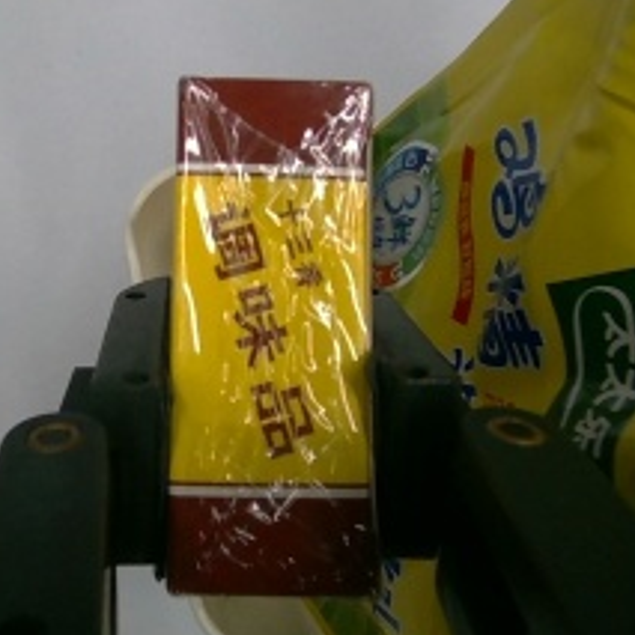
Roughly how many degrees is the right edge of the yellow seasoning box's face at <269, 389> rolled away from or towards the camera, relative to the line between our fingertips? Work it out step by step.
Normal (right, down, forward): [0.17, -0.09, -0.98]
Line between the fingertips: [0.98, 0.00, 0.19]
Result: towards by 2°
